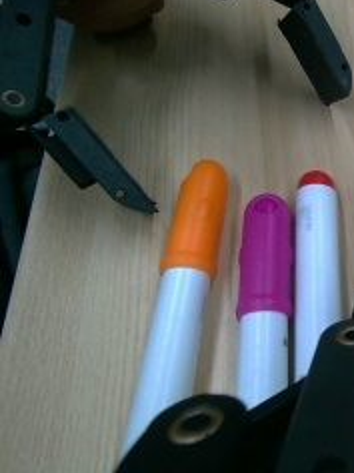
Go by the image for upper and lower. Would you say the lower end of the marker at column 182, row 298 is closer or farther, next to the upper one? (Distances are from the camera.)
closer
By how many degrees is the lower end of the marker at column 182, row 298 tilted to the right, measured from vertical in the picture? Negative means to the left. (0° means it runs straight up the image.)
-12
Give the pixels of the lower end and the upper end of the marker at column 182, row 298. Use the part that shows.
column 148, row 455 and column 211, row 161
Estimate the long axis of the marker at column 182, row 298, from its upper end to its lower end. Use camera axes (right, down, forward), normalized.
[-0.18, 0.87, -0.46]
